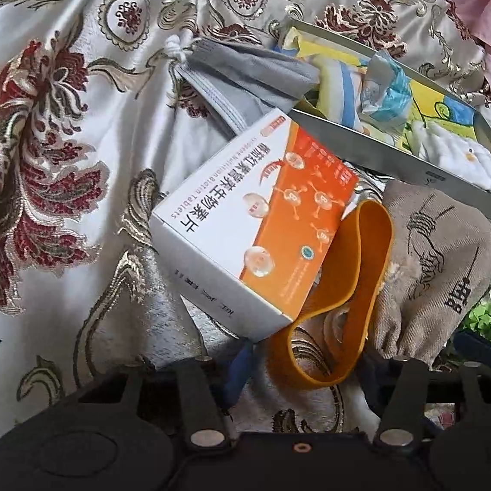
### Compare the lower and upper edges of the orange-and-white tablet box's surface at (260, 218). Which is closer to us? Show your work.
Normal (right, down, forward): x=0.41, y=-0.45, z=-0.79
Result: Lower.

